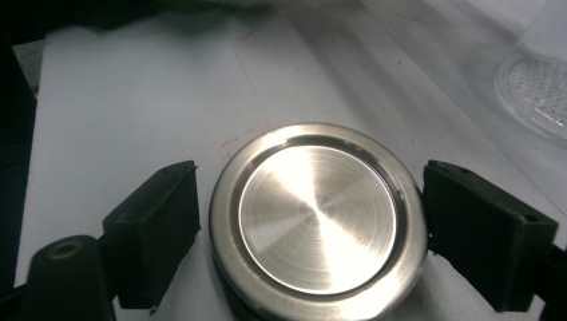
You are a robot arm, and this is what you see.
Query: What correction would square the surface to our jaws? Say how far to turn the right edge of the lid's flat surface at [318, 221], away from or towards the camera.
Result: turn it away from the camera by 1°
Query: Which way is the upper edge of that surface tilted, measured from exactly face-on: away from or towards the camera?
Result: away
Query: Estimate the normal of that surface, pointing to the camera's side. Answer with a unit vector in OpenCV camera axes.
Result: (-0.01, -0.52, -0.85)
